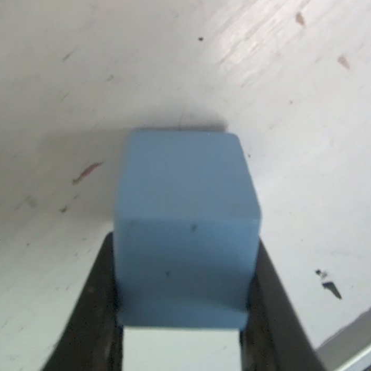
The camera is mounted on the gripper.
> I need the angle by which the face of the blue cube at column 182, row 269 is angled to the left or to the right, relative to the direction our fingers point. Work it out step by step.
Normal (right, down, forward): (0.02, 0.62, -0.79)
Fingers: (0.00, -0.72, 0.69)
Result: 1 degree right
